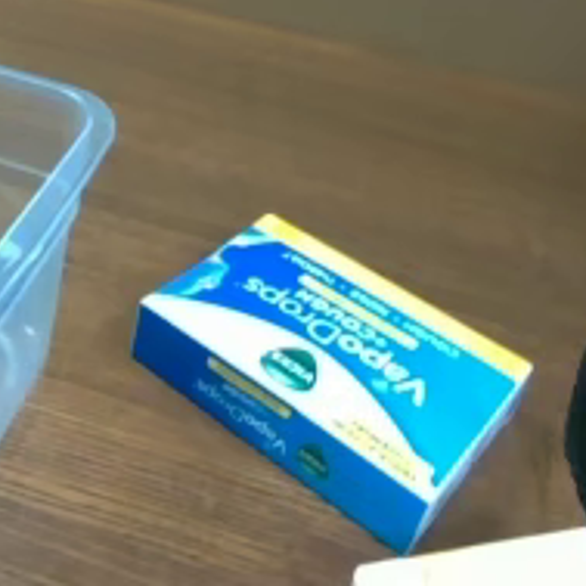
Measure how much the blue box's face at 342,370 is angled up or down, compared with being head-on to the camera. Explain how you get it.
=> Normal (right, down, forward): [0.21, -0.75, -0.63]
Result: up by 46 degrees
